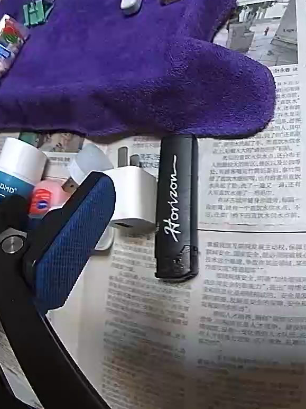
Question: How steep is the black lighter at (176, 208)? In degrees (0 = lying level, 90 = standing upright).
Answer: 0 degrees

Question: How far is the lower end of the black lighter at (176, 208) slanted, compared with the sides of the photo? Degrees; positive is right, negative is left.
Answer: -3

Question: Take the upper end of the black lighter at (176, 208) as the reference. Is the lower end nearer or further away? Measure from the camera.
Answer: nearer

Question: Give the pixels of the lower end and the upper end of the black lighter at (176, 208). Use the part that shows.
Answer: (174, 281) and (182, 134)

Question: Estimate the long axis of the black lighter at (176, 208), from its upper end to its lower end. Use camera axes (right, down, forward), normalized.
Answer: [-0.10, 0.97, -0.22]

